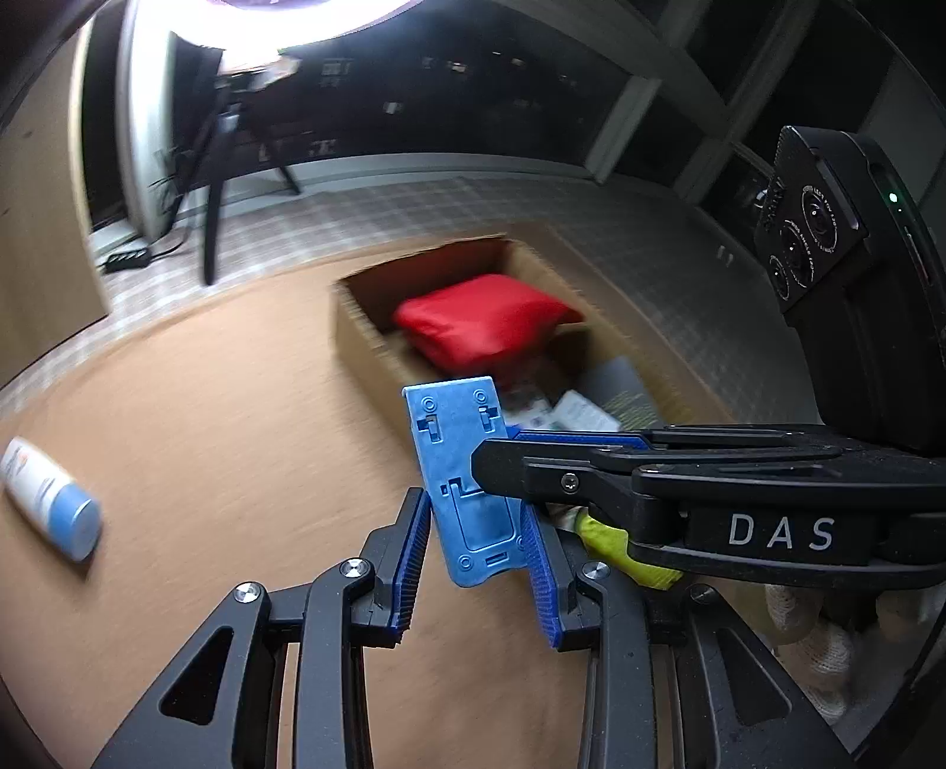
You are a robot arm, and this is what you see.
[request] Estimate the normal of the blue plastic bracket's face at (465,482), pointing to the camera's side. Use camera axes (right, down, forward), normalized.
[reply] [0.31, -0.36, -0.88]
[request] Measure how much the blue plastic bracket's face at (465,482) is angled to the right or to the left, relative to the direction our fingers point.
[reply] 21 degrees right
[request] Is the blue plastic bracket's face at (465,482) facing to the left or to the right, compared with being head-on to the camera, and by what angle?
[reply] 17 degrees right
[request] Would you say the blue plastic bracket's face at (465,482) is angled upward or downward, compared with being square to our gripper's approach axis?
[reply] Up
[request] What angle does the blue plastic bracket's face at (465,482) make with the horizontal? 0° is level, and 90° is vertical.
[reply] 14 degrees
